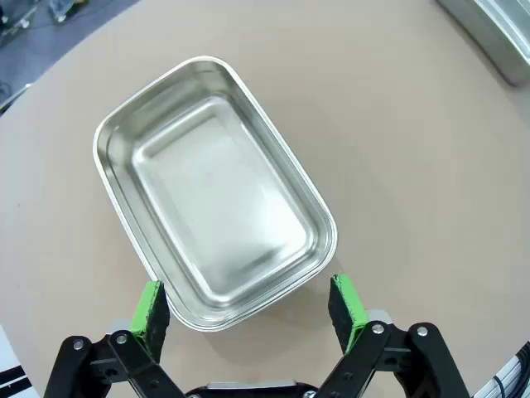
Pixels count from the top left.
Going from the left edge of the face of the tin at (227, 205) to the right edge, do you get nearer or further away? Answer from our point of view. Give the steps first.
Normal (right, down, forward): (-0.07, -0.11, -0.99)
Result: nearer
